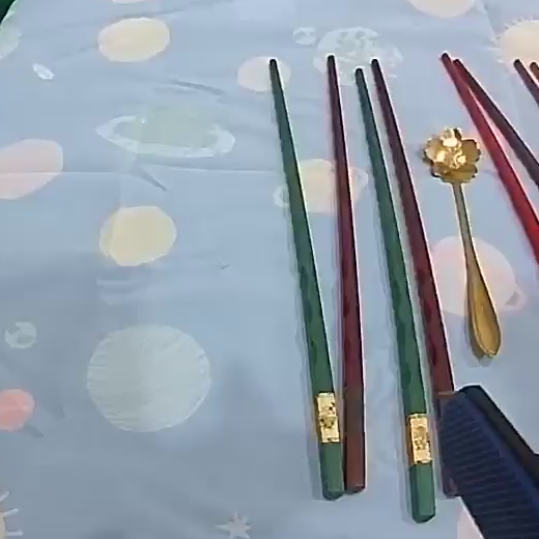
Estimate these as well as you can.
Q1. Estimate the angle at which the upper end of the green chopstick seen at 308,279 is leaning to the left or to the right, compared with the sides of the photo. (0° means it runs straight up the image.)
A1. left by 8 degrees

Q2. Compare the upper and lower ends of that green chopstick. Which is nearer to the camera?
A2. lower

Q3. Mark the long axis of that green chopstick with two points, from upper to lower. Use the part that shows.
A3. 271,59 and 334,499

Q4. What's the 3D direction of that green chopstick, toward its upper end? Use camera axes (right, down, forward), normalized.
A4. [-0.09, -0.81, 0.58]

